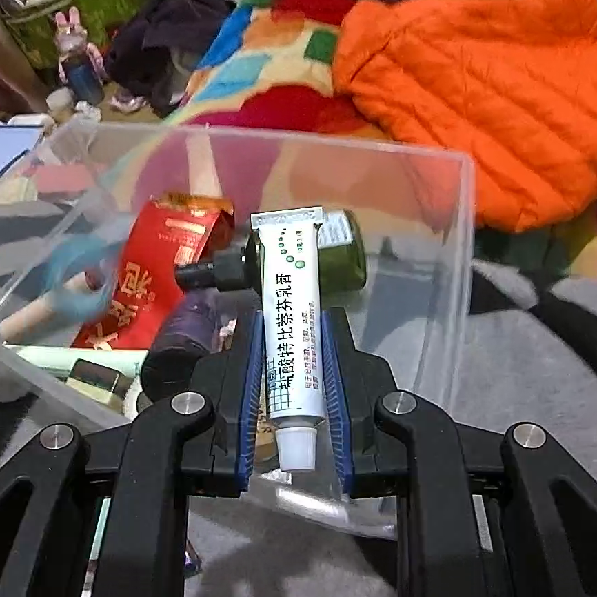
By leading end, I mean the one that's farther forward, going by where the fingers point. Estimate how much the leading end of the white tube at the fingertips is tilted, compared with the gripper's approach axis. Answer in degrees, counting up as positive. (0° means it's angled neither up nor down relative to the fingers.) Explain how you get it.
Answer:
Ends: upper (287, 208); lower (300, 470)
Axis, lower to upper (right, down, forward): x=-0.06, y=-0.89, z=0.46
Fingers: x=-0.03, y=-0.43, z=0.90
Result: 37
